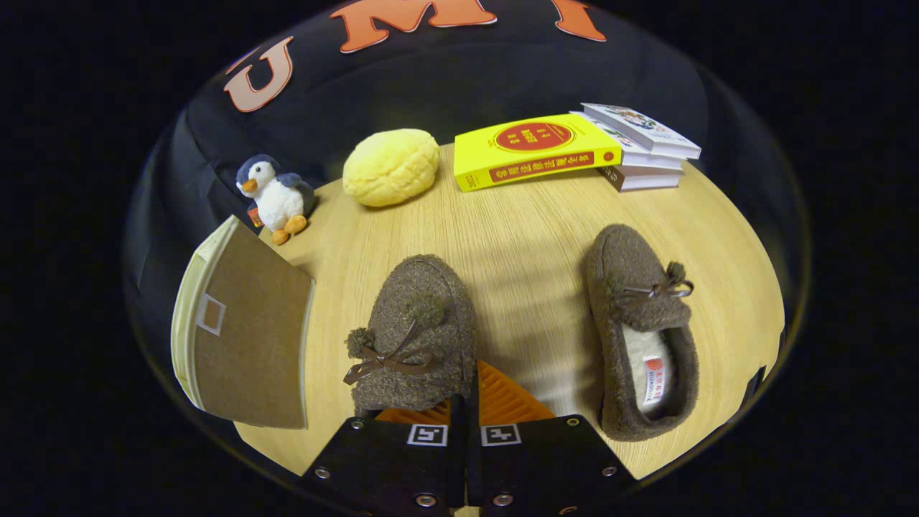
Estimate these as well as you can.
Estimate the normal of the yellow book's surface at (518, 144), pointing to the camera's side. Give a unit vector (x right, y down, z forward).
(-0.36, -0.50, -0.79)
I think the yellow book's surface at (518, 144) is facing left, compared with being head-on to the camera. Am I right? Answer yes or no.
yes
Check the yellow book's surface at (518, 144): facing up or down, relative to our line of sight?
up
